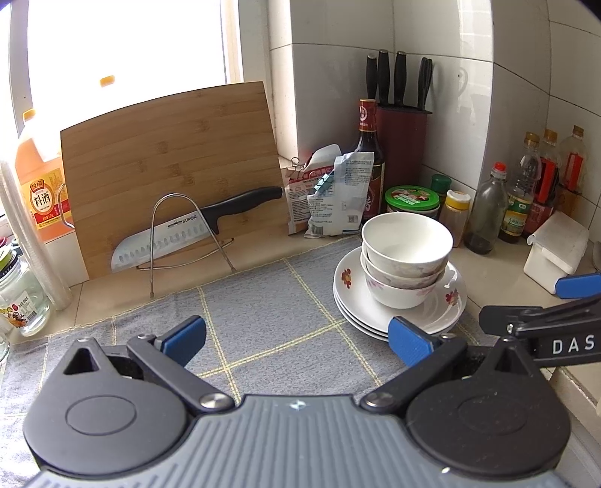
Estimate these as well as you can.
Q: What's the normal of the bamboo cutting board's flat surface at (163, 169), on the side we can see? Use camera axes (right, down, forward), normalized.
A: x=0.39, y=0.14, z=-0.91
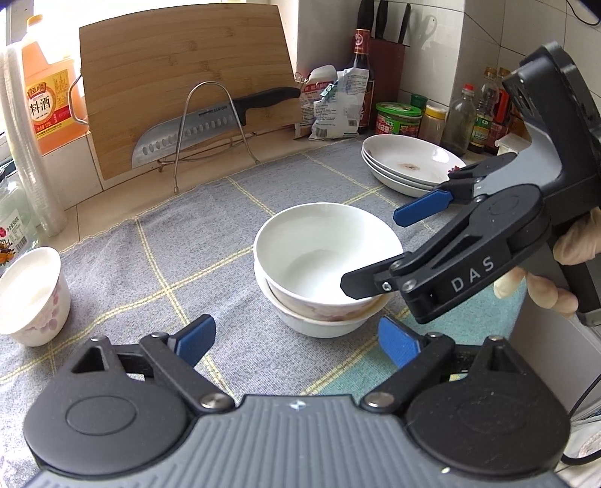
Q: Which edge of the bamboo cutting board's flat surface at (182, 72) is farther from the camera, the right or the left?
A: Right.
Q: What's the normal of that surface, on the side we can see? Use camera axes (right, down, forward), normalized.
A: x=0.61, y=0.20, z=-0.77
